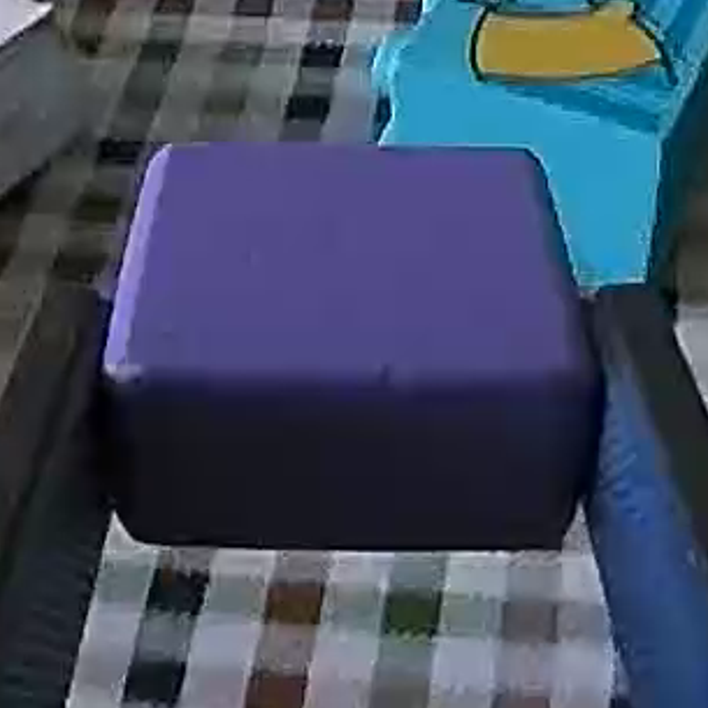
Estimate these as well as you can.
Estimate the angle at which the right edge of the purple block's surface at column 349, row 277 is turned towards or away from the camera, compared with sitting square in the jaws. Towards the camera by 1°
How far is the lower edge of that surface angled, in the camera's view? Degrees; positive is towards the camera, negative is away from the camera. 51
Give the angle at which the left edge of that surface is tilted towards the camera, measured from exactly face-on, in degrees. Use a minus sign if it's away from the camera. 0
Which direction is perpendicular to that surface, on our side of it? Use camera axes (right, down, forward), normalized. [0.00, -0.74, -0.67]
